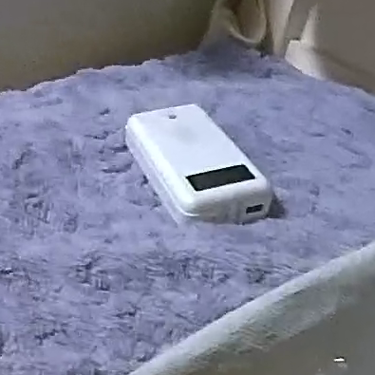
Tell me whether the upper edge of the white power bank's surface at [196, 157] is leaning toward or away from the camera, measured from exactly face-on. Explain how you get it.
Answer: Normal (right, down, forward): [0.02, -0.83, -0.55]
Result: Away
